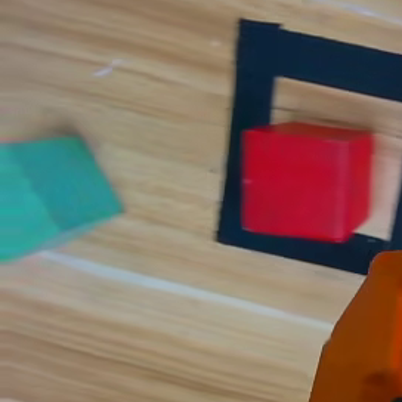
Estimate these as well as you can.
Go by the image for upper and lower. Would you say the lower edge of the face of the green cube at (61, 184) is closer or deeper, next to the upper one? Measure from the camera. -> closer
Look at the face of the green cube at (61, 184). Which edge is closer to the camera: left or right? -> left
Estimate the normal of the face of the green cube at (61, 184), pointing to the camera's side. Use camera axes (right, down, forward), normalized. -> [0.73, -0.41, -0.54]
